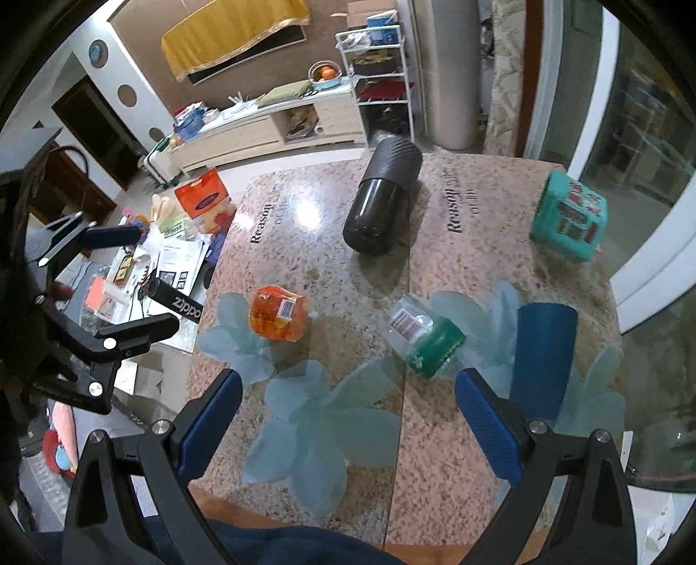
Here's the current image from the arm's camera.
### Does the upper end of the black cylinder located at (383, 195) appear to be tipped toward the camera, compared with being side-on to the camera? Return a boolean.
false

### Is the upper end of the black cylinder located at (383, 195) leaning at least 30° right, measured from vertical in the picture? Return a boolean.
false

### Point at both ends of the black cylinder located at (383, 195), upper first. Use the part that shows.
(404, 137) and (362, 254)

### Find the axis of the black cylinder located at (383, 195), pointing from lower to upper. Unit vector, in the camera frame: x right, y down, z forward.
(0.33, -0.92, 0.21)

